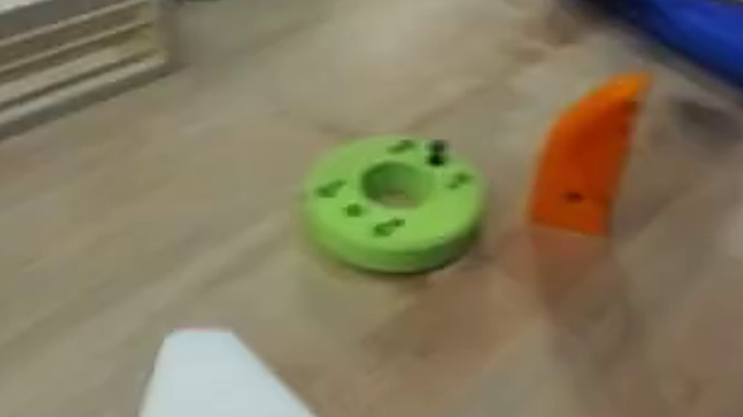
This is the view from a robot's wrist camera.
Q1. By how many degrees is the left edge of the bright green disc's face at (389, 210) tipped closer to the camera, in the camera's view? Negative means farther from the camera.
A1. 3

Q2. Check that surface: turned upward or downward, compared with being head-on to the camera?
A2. Up.

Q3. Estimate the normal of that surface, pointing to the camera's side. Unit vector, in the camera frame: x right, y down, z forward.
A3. (0.02, -0.76, -0.65)

